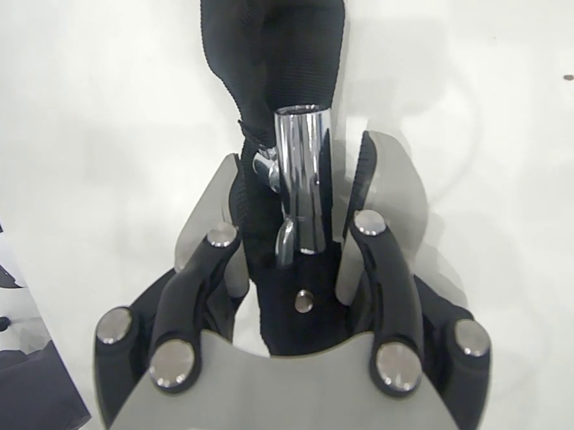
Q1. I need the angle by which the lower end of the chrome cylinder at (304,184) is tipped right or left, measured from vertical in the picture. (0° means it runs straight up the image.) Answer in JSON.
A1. {"direction": "left", "degrees": 1}

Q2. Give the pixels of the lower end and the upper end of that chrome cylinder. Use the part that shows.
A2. (303,267) and (306,105)

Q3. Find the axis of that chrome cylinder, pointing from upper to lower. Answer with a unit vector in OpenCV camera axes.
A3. (-0.02, 0.98, 0.22)

